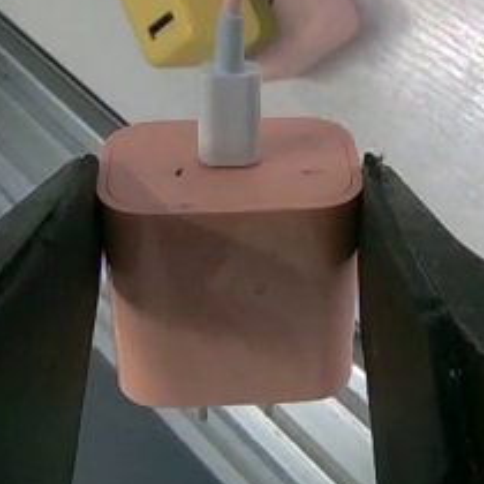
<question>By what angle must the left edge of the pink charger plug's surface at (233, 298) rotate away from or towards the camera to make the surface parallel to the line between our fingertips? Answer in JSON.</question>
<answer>{"turn": "none", "degrees": 0}</answer>
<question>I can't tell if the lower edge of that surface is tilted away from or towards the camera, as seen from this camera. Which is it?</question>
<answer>Away.</answer>
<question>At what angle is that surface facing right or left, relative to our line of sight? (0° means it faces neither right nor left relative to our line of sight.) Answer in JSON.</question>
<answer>{"direction": "left", "degrees": 2}</answer>
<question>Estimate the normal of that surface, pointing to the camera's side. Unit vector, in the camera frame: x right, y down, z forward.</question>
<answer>x=-0.02, y=0.61, z=-0.80</answer>
